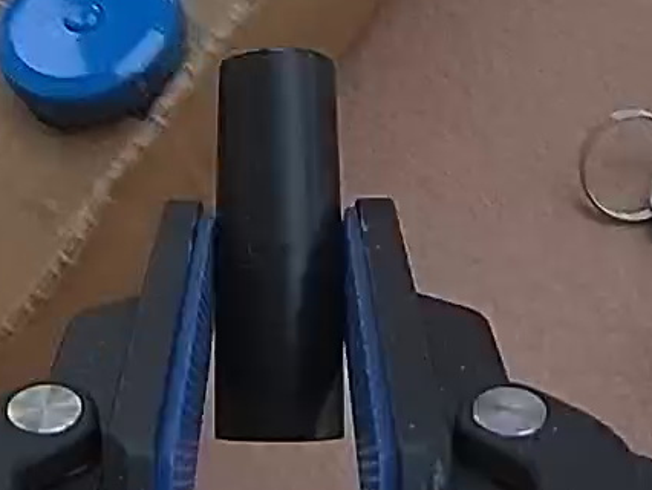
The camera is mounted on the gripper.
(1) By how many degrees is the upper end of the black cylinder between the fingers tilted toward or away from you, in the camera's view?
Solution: 9 degrees away
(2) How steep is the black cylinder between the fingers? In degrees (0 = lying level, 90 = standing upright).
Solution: 11 degrees
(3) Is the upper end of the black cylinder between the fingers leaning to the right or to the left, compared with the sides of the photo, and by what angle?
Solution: 3 degrees left
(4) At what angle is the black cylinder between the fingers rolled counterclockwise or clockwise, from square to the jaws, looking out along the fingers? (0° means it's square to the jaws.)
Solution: 4 degrees CCW
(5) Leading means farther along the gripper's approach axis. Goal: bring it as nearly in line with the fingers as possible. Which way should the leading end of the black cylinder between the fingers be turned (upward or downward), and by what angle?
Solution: Turn it 51 degrees down
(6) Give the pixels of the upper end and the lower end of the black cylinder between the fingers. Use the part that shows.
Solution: x=266, y=48 and x=289, y=444
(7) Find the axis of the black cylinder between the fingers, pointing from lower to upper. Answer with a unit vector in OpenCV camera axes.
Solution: (-0.07, -0.99, 0.15)
